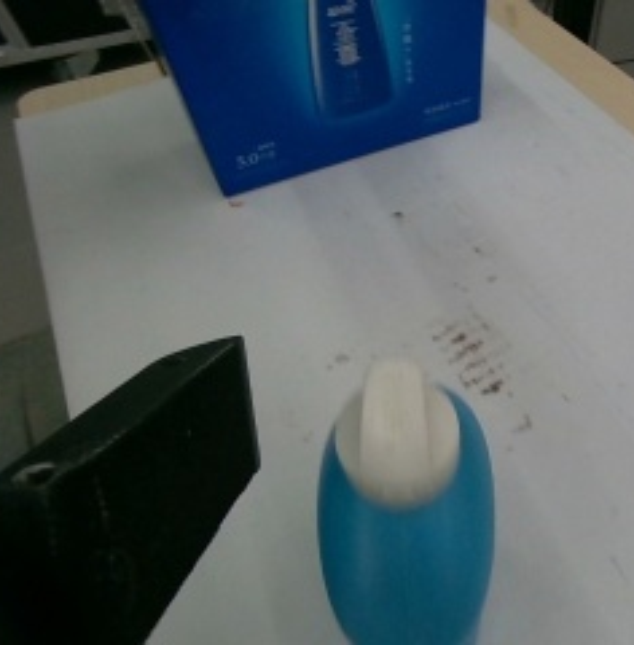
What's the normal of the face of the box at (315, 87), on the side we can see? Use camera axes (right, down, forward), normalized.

(0.33, 0.70, -0.63)

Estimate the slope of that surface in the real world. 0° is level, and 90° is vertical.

89°

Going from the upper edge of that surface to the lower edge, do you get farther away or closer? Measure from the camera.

Farther away

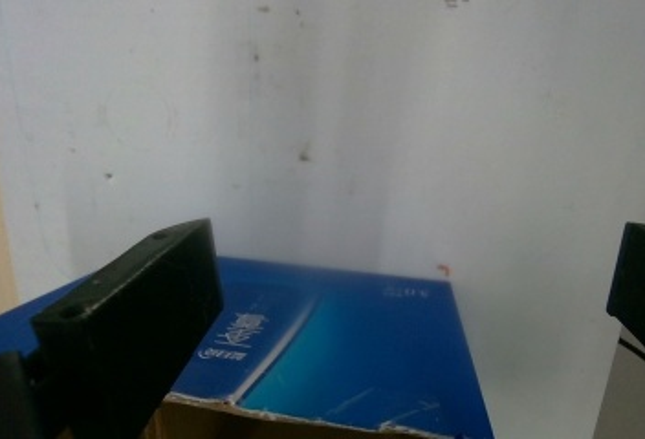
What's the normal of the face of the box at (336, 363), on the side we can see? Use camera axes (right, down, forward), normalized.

(0.06, -0.96, -0.26)

